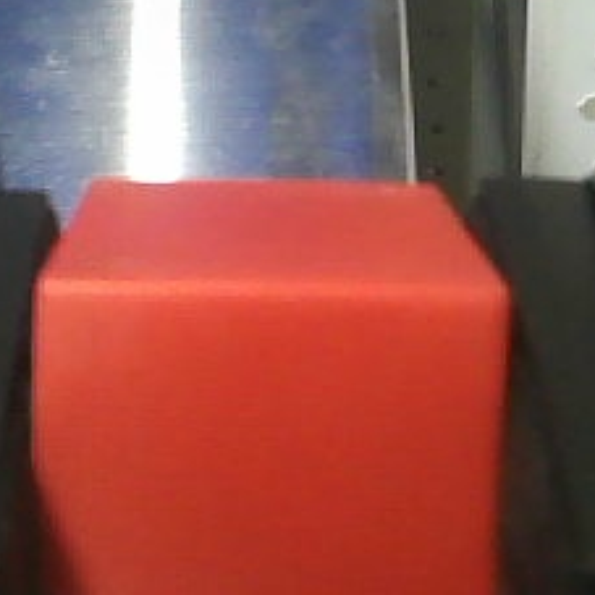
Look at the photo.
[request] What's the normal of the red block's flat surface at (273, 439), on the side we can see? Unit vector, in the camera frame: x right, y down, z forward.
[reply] x=0.11, y=0.40, z=-0.91
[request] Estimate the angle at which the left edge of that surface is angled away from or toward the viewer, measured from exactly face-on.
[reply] 6° toward
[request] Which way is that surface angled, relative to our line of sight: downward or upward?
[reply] Down
